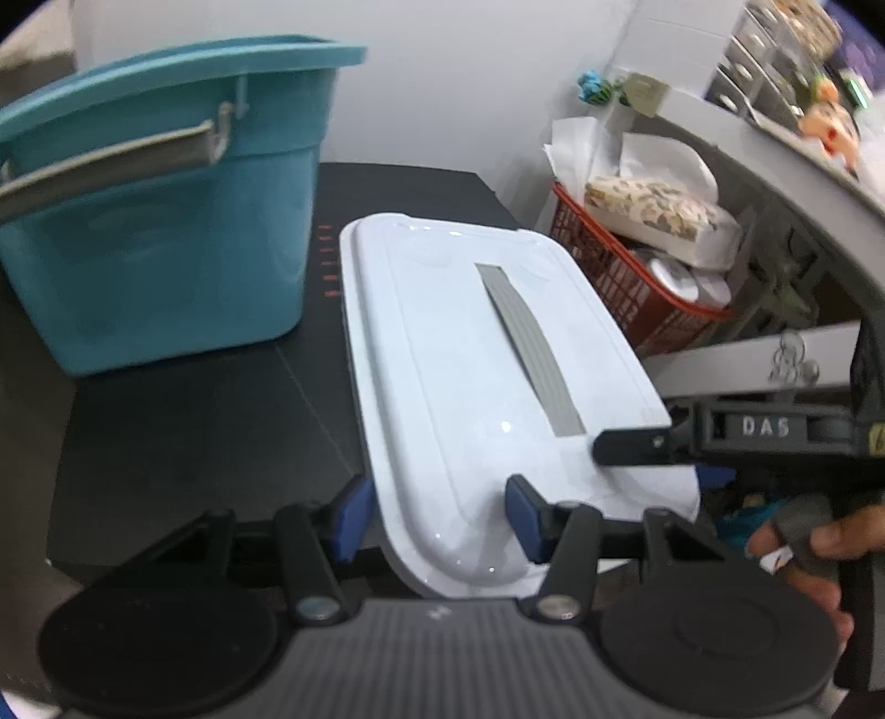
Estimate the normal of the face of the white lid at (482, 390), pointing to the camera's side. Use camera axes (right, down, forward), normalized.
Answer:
x=0.20, y=-0.67, z=-0.71
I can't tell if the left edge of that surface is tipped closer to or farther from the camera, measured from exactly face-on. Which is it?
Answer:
closer
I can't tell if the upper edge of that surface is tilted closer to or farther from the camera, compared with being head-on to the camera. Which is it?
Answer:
farther
